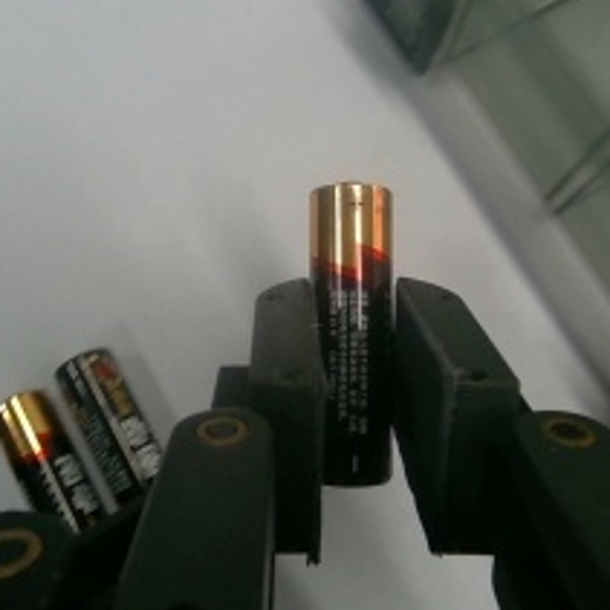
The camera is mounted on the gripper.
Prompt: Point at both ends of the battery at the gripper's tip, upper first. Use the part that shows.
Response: column 352, row 182 and column 361, row 484

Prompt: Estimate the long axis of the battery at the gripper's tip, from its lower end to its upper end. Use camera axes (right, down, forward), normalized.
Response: [-0.03, -1.00, 0.06]

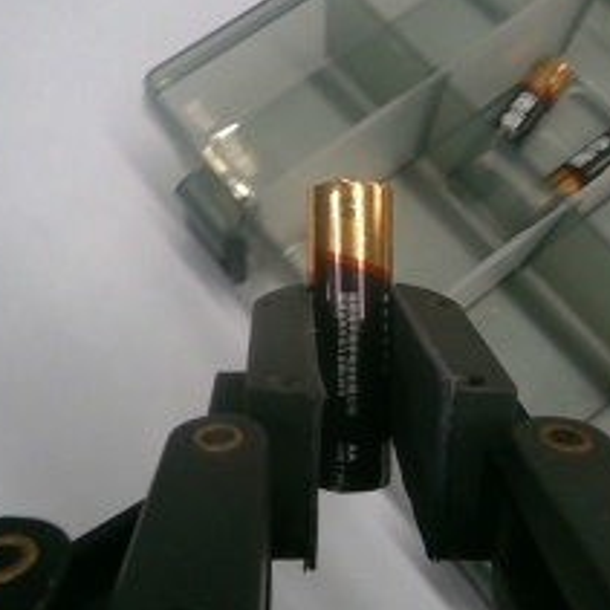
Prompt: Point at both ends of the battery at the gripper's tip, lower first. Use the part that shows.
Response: column 357, row 490 and column 353, row 180

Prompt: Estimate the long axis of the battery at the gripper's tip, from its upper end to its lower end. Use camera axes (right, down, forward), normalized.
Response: [0.02, 1.00, 0.08]

